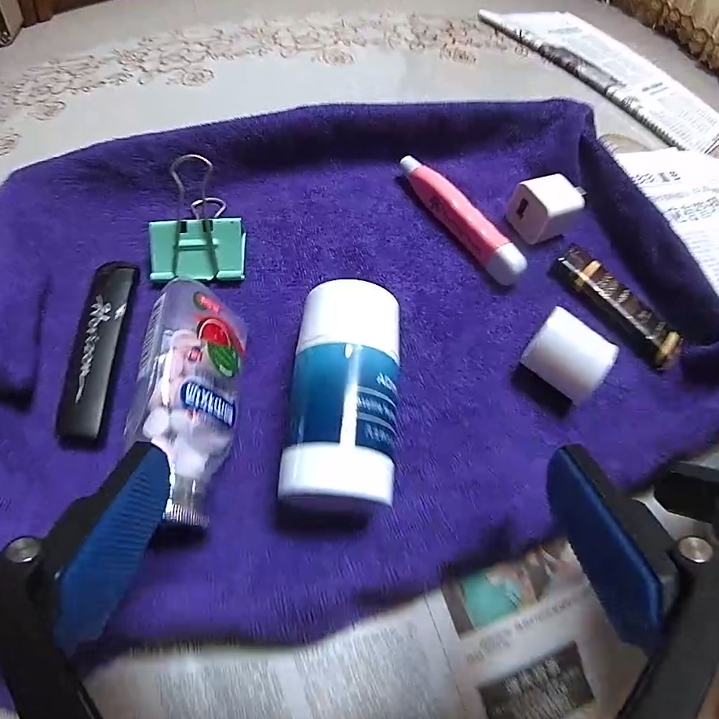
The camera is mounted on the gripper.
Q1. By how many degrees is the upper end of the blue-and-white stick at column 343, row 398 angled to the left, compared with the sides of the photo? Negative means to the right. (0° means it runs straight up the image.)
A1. -4

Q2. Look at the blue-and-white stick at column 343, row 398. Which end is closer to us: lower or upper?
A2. lower

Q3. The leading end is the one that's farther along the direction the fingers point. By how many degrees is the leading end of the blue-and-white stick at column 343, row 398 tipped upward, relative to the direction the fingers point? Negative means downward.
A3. 42

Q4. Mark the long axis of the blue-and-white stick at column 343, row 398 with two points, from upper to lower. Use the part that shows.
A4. column 351, row 278 and column 335, row 518

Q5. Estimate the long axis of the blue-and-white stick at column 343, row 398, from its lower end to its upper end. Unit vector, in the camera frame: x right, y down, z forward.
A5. x=0.05, y=-0.89, z=0.46

